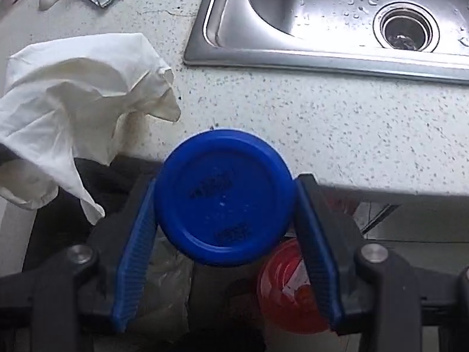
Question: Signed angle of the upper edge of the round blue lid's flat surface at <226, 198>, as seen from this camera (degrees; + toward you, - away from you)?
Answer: 8

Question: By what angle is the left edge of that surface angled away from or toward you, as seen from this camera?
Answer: away by 4 degrees

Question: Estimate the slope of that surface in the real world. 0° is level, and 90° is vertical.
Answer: 22 degrees

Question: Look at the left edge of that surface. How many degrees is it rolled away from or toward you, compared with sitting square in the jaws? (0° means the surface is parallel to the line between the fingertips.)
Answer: away by 4 degrees

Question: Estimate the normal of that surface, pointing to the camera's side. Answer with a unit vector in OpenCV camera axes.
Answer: [-0.05, 0.08, -1.00]

